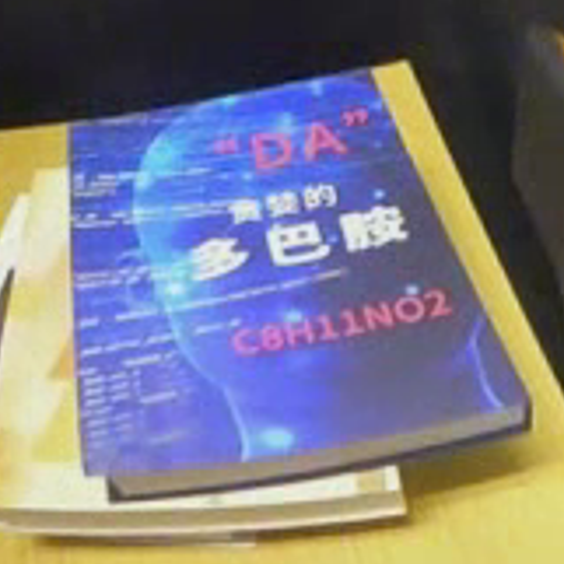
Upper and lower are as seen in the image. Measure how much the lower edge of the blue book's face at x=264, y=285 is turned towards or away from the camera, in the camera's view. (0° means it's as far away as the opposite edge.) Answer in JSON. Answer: {"direction": "towards", "degrees": 38}
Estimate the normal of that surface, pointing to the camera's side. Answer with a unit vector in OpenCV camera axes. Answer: x=-0.20, y=-0.60, z=-0.77
